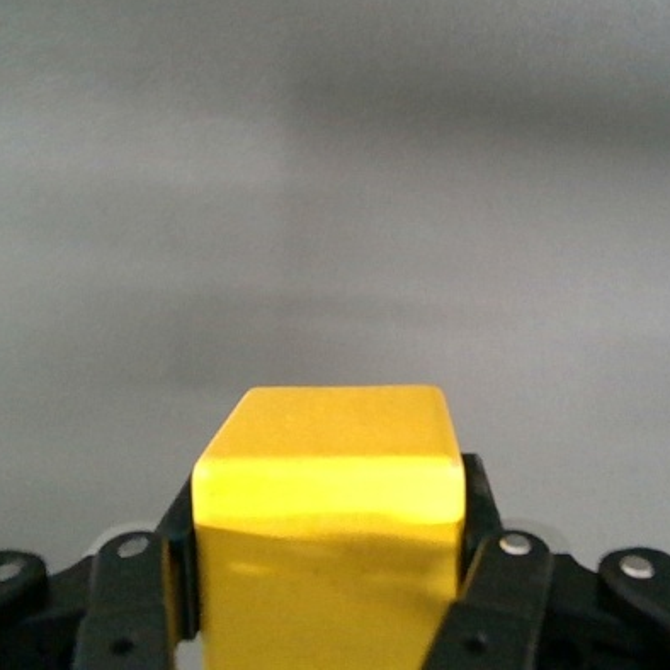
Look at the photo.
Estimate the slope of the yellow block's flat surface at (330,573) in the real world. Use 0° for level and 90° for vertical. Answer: 6°.
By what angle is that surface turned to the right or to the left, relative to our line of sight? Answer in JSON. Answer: {"direction": "left", "degrees": 3}
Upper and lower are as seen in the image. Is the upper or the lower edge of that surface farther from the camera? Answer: The lower edge.
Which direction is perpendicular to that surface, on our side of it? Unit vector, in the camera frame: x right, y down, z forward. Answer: [-0.05, 0.23, -0.97]
